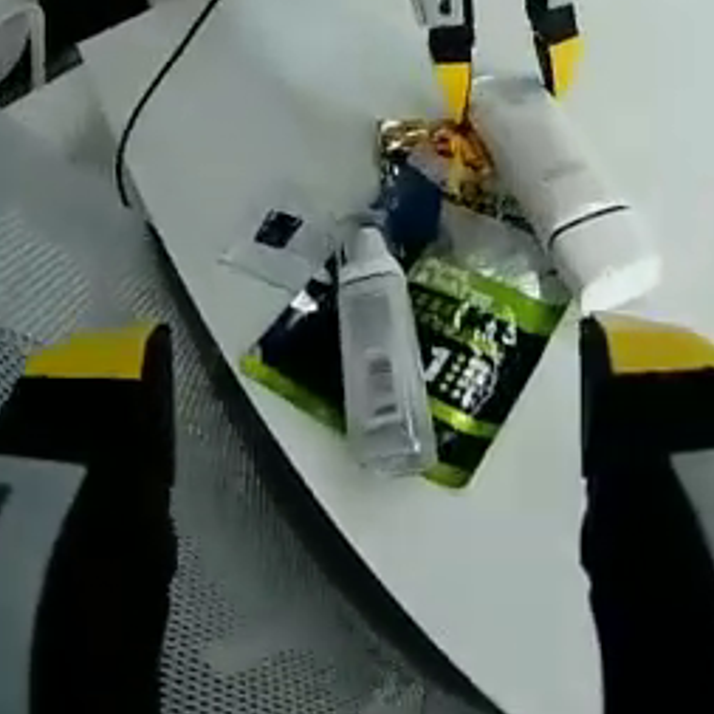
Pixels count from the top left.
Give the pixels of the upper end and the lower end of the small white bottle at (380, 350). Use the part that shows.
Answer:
(363, 224) and (398, 475)
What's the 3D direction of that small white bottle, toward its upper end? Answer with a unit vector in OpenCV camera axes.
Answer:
(-0.08, -0.84, 0.54)
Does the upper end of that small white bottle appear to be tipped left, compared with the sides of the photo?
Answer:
yes
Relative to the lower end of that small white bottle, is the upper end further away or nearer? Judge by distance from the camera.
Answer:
further away
